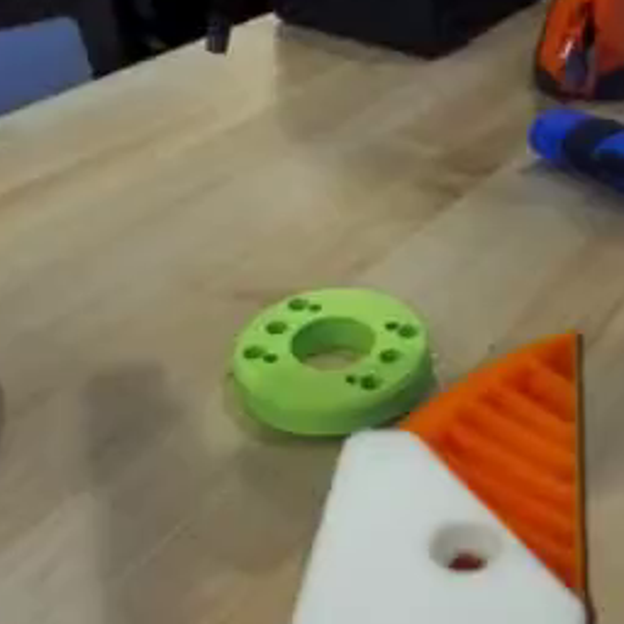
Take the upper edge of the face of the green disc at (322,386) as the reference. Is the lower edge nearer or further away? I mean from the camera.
Nearer
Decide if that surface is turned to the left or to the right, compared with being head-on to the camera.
Left
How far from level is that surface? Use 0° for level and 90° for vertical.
1°
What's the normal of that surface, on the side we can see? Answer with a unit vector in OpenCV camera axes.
(-0.11, -0.79, -0.60)
